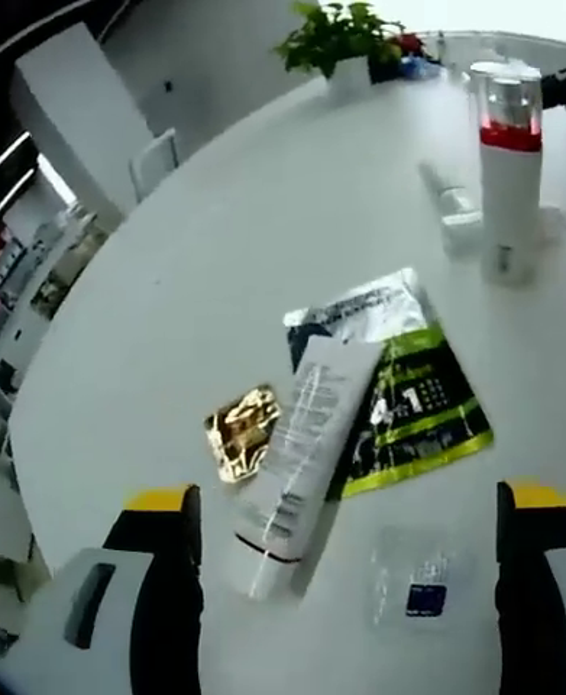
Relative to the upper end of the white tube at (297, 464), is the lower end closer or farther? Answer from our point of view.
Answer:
Closer
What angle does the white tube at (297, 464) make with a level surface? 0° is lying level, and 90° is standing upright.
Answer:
6 deg
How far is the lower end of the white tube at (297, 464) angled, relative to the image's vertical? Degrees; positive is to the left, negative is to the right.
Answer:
22
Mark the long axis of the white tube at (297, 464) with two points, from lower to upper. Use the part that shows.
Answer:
(245, 594) and (351, 332)
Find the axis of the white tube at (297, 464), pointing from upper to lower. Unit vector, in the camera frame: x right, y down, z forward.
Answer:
[-0.42, 0.80, -0.43]
